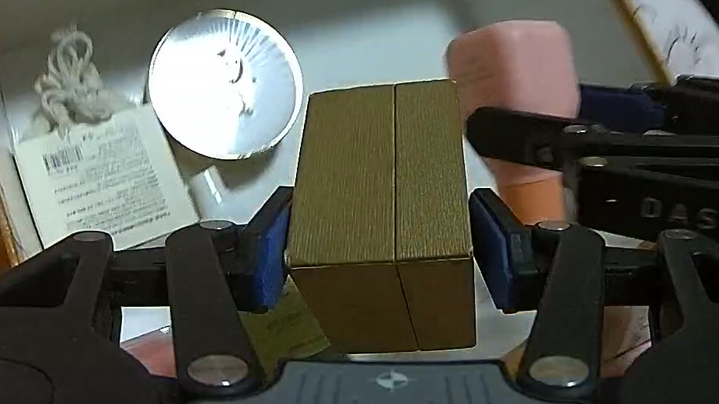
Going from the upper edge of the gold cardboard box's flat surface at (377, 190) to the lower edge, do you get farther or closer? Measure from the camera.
Closer
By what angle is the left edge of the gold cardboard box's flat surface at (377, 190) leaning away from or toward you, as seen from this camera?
10 deg away
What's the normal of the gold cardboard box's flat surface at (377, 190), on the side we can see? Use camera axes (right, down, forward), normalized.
[-0.16, -0.57, -0.80]
